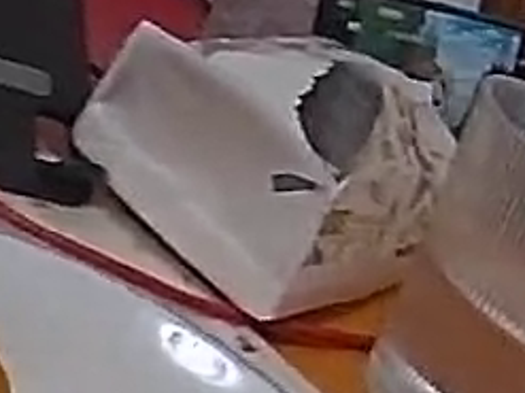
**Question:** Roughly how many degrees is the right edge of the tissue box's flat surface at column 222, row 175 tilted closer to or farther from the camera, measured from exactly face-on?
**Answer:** 27 degrees closer

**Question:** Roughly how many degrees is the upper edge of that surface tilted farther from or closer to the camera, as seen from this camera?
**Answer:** 3 degrees closer

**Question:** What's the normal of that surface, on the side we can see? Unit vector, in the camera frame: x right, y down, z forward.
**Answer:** [-0.43, 0.06, -0.90]

